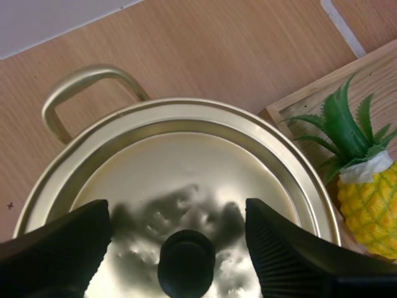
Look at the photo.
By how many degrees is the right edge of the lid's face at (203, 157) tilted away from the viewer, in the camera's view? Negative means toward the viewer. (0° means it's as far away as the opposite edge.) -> 6
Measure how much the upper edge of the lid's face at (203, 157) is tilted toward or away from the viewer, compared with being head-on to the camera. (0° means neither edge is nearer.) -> 11 degrees away.
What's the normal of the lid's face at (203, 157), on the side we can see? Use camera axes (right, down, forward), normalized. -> x=0.08, y=-0.22, z=-0.97
